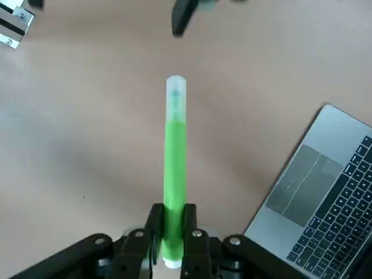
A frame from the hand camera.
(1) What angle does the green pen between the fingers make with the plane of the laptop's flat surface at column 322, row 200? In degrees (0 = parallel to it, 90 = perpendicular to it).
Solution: 9°
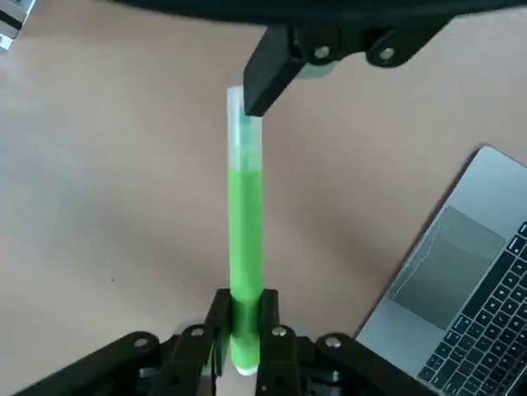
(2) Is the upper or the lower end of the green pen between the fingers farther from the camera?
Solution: lower
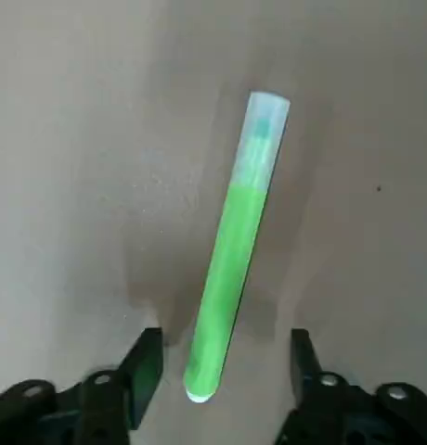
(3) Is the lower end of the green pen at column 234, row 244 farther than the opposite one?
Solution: yes
